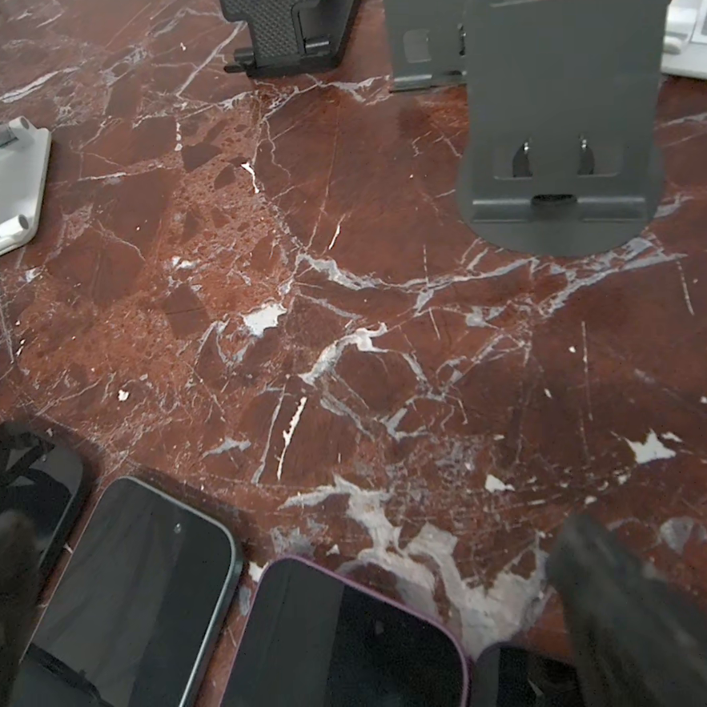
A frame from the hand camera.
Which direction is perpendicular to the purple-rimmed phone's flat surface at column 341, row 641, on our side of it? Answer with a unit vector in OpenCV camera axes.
x=-0.29, y=-0.37, z=-0.88

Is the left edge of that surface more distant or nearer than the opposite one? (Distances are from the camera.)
more distant

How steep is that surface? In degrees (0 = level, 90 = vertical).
2°

